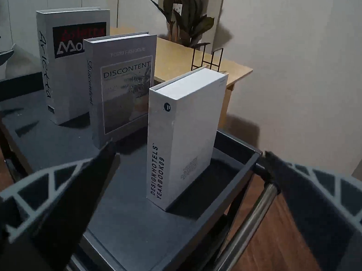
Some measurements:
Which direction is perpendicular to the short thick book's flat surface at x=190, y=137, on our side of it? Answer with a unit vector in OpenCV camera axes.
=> (0.79, 0.42, -0.45)
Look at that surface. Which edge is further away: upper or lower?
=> the lower edge
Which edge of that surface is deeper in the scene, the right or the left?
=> the right edge
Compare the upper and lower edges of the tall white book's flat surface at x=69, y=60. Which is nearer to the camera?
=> the upper edge
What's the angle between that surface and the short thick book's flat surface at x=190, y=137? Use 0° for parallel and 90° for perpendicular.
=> 4 degrees
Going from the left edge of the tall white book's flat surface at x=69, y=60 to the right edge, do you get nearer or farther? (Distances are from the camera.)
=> farther
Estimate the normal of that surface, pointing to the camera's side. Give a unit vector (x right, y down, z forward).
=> (0.81, 0.44, -0.38)
